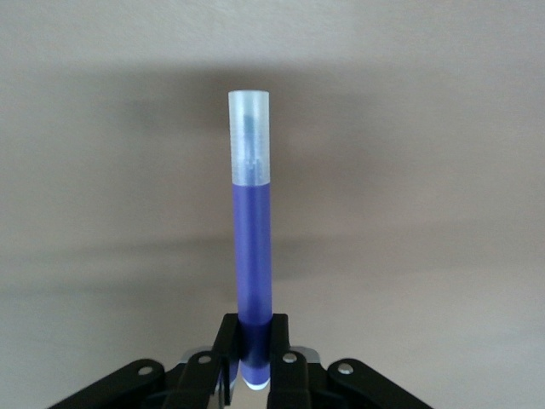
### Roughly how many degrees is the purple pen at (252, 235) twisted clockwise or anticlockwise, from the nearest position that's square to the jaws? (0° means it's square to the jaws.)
0 degrees

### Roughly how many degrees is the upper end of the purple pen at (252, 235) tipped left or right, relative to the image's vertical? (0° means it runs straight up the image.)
2 degrees left

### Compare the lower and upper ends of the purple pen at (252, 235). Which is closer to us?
the upper end

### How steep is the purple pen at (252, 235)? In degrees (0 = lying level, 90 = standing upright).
13 degrees

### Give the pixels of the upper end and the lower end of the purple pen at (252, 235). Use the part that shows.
(246, 90) and (258, 389)

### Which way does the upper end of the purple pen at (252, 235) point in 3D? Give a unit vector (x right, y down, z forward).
[-0.02, -0.97, -0.23]

